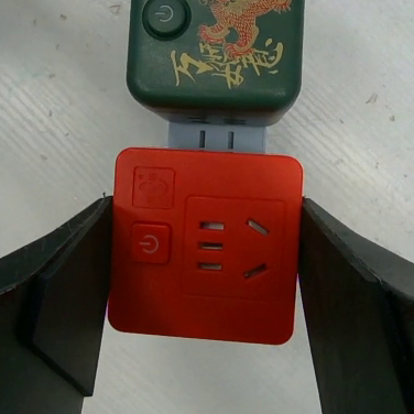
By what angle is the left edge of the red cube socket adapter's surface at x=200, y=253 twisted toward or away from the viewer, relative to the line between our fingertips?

2° away from the viewer

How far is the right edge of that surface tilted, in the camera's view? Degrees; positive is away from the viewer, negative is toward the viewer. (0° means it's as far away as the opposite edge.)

-4

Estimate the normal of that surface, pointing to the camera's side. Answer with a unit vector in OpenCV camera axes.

(-0.05, 0.05, -1.00)

